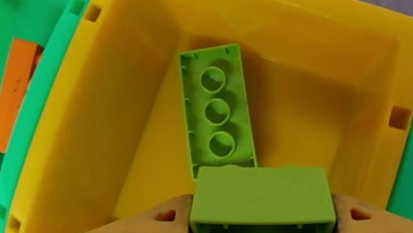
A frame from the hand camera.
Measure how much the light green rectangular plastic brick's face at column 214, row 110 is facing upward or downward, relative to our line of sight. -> 7° up.
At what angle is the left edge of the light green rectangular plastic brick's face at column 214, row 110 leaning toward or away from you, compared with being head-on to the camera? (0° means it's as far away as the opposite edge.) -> 12° away.
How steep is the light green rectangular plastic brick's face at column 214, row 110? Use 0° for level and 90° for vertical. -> 2°.
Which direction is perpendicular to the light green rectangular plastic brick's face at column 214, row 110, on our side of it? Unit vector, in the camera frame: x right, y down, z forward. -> (-0.22, -0.11, -0.97)
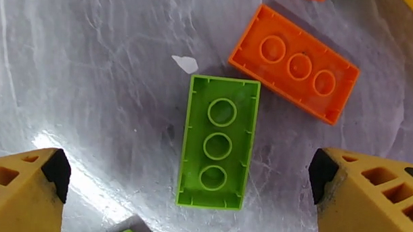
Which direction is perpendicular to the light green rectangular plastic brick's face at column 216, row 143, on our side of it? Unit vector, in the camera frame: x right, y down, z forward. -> (0.04, 0.15, -0.99)
